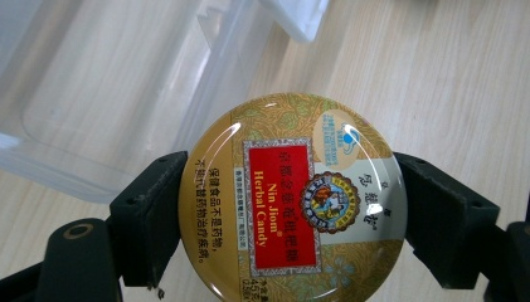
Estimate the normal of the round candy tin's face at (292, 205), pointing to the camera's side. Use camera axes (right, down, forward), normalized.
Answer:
(-0.01, -0.09, -1.00)
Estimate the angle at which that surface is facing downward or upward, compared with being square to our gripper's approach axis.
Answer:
Upward by 23 degrees.
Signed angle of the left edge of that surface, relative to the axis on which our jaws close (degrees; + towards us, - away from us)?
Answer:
-1
